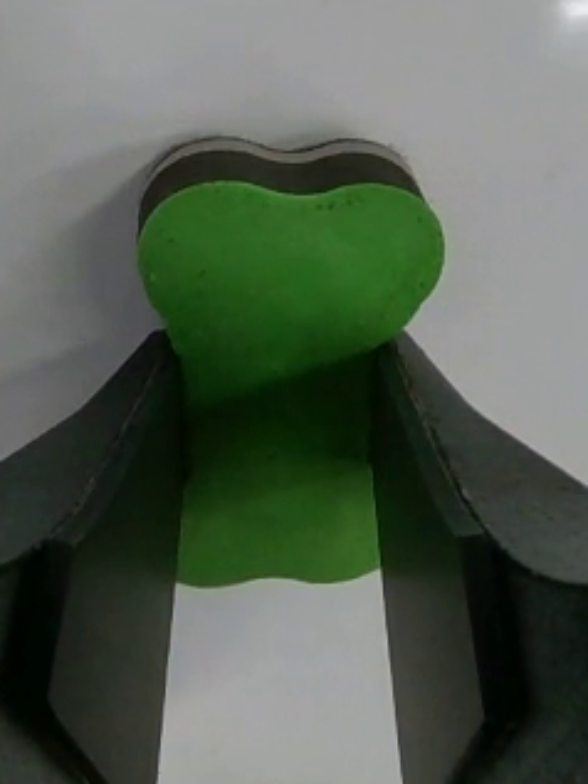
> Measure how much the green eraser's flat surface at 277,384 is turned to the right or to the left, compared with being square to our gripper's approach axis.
To the right by 4°
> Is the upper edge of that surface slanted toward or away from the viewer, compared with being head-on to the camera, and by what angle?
Toward the viewer by 37°
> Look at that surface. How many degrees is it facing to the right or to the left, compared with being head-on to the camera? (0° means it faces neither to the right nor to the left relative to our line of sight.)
To the right by 3°
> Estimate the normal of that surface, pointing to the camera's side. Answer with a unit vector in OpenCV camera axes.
[0.06, 0.60, -0.80]
